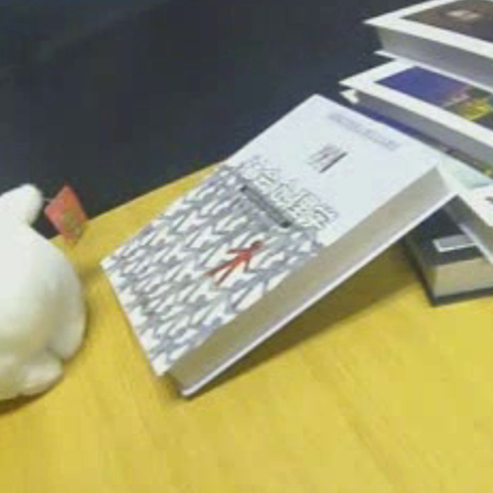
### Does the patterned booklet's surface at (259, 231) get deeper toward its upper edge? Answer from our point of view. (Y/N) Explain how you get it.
Normal (right, down, forward): x=-0.53, y=-0.62, z=-0.58
Result: Y

